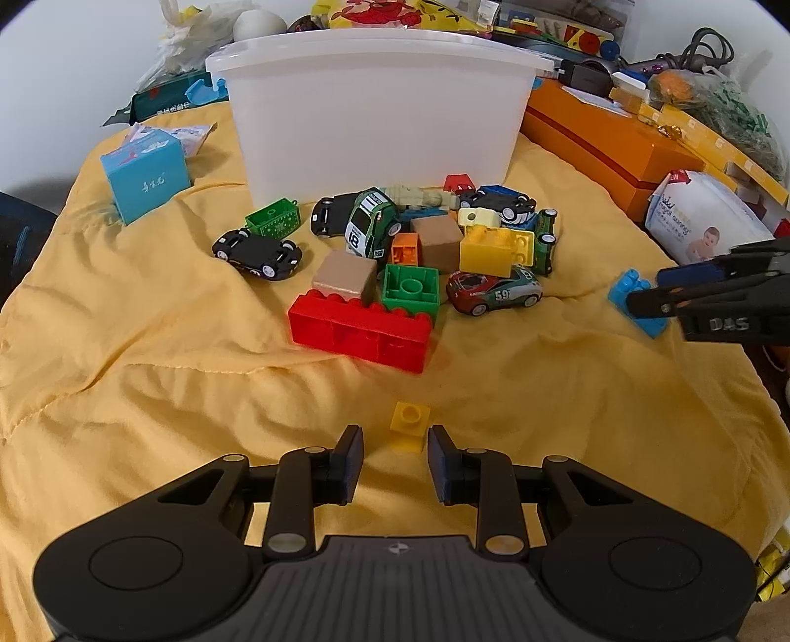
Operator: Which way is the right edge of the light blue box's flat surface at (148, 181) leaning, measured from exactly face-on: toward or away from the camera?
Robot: Away.
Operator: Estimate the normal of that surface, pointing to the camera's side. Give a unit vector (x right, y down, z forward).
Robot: x=0.68, y=0.46, z=-0.57
